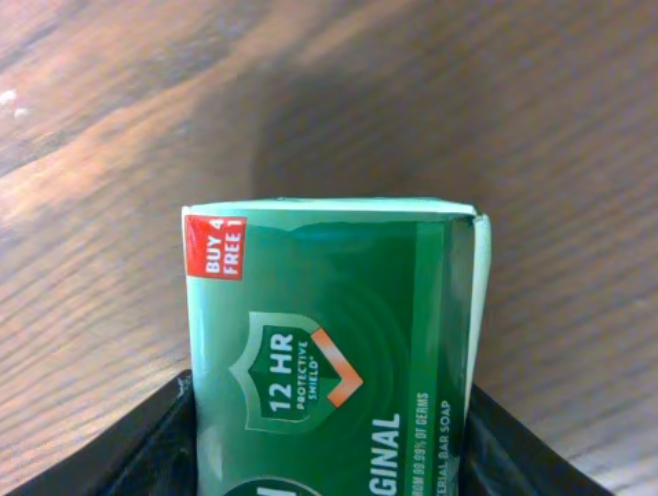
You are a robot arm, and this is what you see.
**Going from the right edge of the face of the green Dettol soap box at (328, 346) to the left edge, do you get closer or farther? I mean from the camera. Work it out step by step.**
Normal (right, down, forward): x=-0.14, y=0.07, z=-0.99
Result: farther

